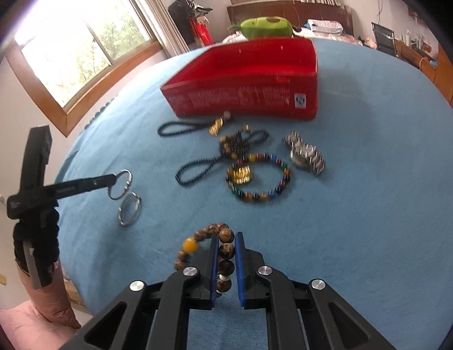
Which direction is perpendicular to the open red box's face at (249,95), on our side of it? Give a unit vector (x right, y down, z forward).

[-0.36, 0.80, -0.48]

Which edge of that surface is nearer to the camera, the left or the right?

right

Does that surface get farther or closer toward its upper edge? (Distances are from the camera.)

closer

